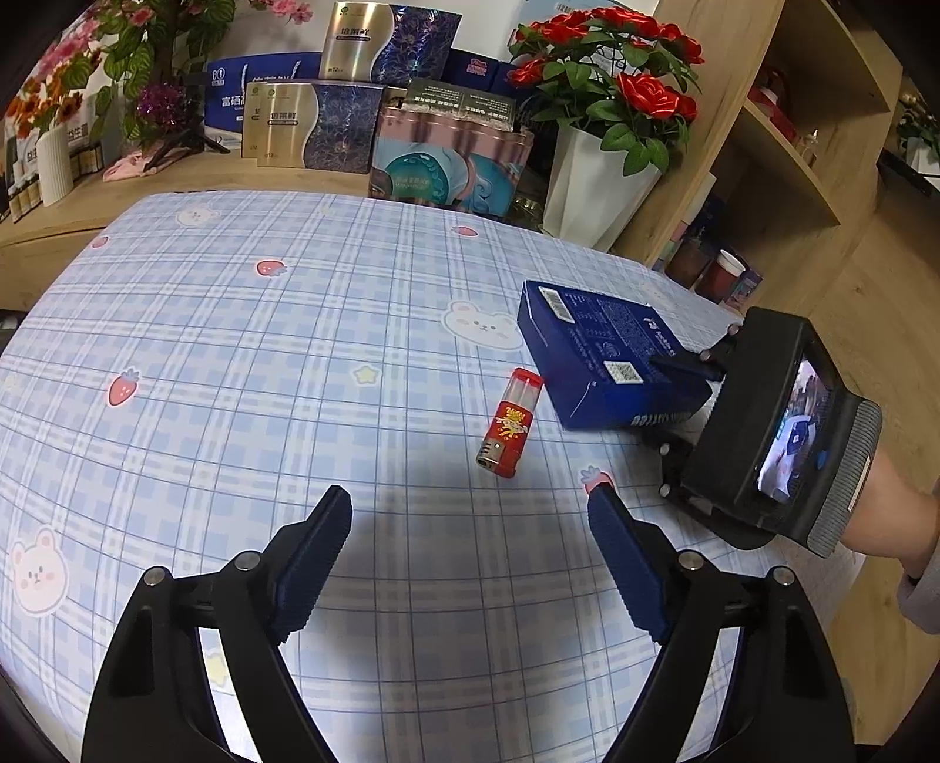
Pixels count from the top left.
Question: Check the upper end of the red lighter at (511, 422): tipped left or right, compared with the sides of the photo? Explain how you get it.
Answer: Ends: upper (529, 371); lower (492, 473)
Result: Right.

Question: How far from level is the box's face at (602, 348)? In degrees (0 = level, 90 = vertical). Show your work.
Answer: Normal (right, down, forward): [0.29, -0.62, -0.73]
Up: [0.28, -0.64, -0.71]
Result: 1 degree.

